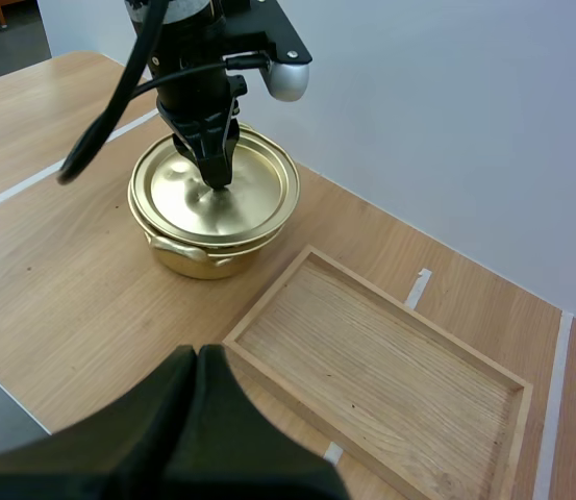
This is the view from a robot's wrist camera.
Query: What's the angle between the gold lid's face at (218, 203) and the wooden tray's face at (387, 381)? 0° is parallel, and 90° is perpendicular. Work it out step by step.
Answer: Normal (right, down, forward): (0.21, -0.58, -0.79)
Other normal: (0.22, -0.63, -0.75)
Result: 4°.
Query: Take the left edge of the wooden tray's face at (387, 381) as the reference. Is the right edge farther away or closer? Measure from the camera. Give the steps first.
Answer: Normal (right, down, forward): (0.22, -0.63, -0.75)
Result: Farther away.
